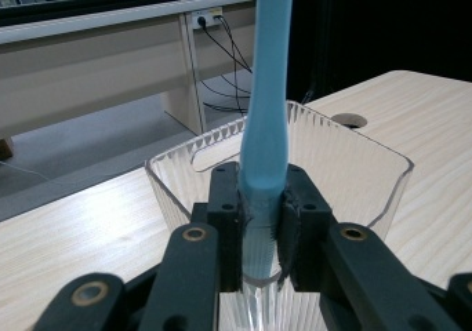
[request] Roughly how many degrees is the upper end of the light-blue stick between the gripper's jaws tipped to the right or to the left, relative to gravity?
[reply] 6 degrees right.
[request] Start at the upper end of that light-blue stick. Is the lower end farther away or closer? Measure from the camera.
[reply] Farther away.
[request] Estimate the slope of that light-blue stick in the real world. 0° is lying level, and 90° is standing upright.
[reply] 75 degrees.
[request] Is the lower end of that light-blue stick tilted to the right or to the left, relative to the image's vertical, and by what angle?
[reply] 4 degrees left.
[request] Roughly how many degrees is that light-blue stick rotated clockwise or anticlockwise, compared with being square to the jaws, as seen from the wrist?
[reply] 2 degrees clockwise.
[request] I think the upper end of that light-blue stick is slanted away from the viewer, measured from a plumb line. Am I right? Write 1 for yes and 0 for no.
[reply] 1
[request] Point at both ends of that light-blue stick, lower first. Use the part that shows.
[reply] (255, 278) and (275, 0)
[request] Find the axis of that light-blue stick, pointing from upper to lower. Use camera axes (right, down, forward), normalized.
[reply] [-0.04, 0.94, 0.34]
